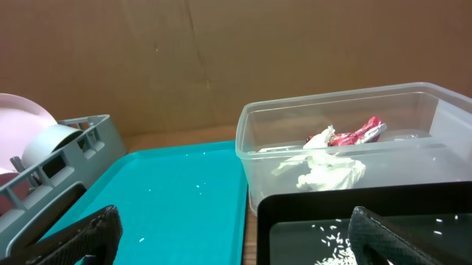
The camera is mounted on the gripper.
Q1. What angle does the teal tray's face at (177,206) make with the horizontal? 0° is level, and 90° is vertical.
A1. 0°.

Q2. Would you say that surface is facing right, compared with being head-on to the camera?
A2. No.

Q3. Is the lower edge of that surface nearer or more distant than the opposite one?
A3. Nearer.

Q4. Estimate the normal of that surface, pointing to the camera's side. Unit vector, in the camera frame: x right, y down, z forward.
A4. (-0.17, -0.89, -0.43)

